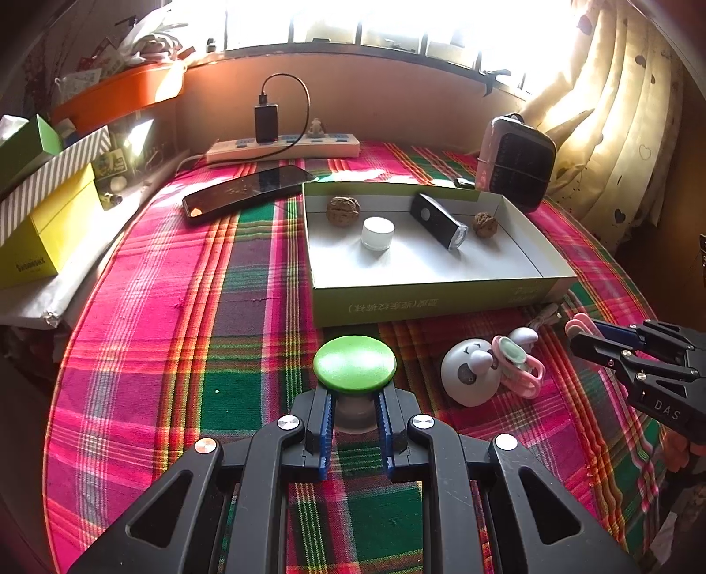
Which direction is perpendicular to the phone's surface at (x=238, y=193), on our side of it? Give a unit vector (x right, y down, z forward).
x=0.08, y=-0.71, z=-0.70

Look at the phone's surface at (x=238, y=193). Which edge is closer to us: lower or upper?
the lower edge

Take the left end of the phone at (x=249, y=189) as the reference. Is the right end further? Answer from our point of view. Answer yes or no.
yes

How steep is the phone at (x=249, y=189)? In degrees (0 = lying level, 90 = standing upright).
0 degrees

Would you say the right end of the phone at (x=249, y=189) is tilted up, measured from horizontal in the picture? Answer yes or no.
yes

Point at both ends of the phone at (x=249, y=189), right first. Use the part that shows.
(x=315, y=171) and (x=185, y=213)

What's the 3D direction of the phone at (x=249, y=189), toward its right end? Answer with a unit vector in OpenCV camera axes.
x=0.76, y=-0.41, z=0.50

